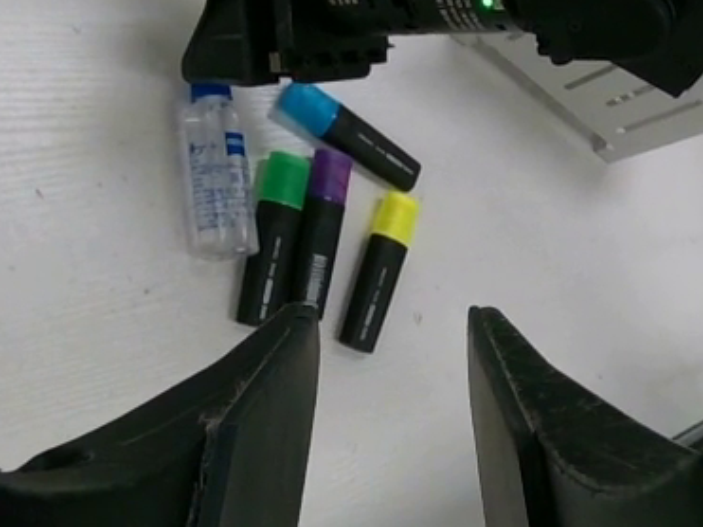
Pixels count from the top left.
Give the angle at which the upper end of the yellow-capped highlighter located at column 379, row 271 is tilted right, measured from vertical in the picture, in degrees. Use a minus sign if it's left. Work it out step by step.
Ends: upper column 403, row 194; lower column 354, row 349
Result: 18
